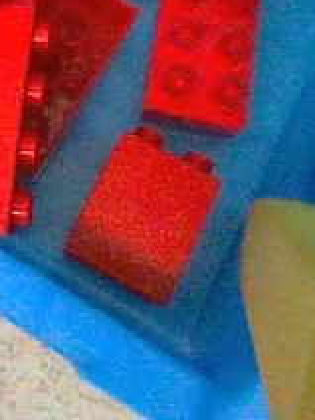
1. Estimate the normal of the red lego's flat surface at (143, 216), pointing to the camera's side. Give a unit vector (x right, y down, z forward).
(0.09, -0.07, -0.99)
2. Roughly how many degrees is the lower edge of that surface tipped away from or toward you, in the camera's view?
4 degrees toward
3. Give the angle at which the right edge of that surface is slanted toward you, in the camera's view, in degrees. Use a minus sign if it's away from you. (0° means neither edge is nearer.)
-4
